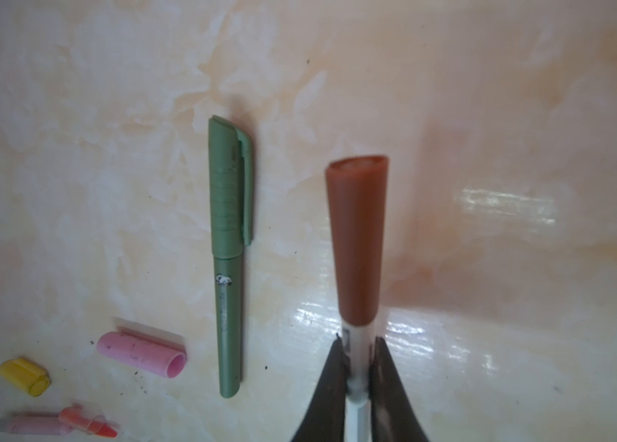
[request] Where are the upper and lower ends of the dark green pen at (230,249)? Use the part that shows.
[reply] (233,118) and (227,398)
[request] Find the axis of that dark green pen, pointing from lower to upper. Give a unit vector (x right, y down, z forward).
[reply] x=0.09, y=-0.95, z=-0.31
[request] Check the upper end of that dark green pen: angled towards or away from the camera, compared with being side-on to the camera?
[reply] Towards.
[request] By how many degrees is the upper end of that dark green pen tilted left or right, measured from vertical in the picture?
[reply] Right by 1 degree.
